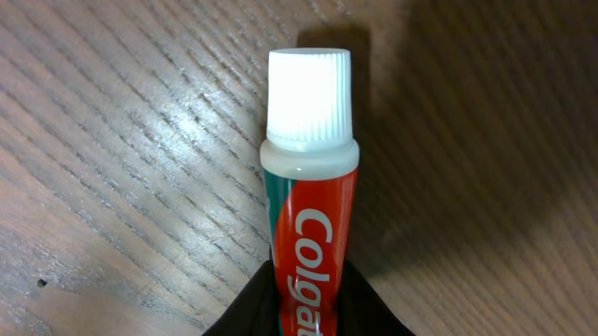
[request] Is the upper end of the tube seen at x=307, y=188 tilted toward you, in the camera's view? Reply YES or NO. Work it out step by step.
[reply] Ends: upper x=309, y=48; lower x=306, y=335
Axis, lower to upper (right, down, forward): x=0.00, y=-0.99, z=-0.16
Result: YES
